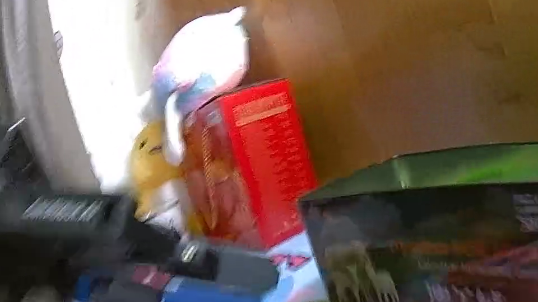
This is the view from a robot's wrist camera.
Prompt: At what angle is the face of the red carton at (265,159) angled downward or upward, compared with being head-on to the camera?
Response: 5° upward

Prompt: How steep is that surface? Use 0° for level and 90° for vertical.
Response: 90°

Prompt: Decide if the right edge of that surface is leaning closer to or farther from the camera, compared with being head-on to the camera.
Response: Farther from the camera

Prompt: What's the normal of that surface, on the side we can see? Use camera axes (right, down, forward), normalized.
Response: (0.44, -0.09, -0.89)

